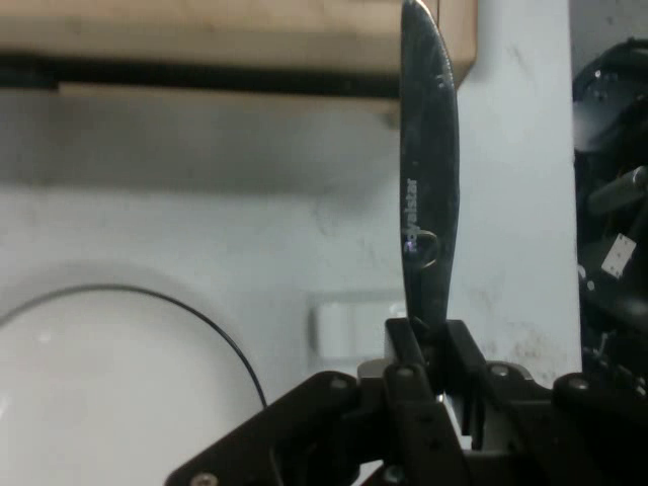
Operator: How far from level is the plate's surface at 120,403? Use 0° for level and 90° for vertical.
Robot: 3 degrees
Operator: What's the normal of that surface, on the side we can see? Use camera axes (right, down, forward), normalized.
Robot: x=0.03, y=-0.09, z=-1.00
